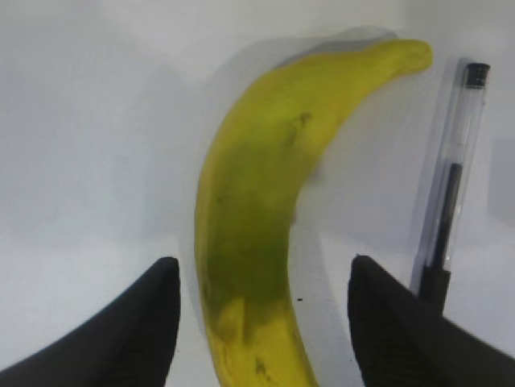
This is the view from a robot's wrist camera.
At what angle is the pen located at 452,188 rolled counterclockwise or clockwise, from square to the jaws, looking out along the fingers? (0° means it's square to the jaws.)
9° clockwise

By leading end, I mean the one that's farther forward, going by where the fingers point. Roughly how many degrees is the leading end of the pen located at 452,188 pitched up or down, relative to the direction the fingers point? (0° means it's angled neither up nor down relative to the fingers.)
72° up

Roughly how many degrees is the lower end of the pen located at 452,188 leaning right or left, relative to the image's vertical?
10° left

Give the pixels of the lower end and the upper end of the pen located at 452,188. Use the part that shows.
430,310 and 475,63

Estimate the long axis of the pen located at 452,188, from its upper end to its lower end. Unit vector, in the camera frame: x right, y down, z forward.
(-0.15, 0.98, 0.08)

